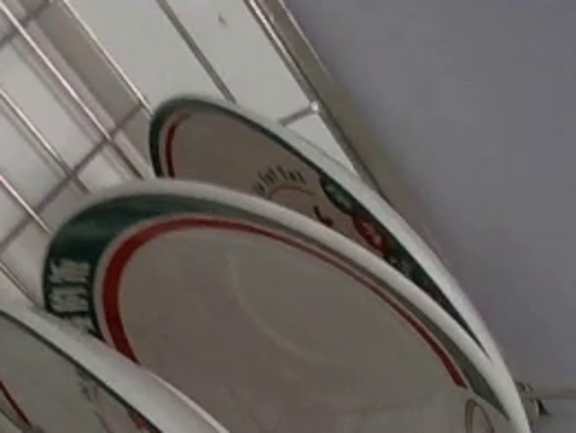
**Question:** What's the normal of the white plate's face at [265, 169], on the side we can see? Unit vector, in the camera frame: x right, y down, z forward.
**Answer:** (-0.72, 0.59, -0.36)

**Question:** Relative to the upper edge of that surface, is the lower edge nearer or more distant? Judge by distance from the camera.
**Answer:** More distant

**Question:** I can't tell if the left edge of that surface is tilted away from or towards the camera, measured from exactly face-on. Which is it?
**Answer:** Away

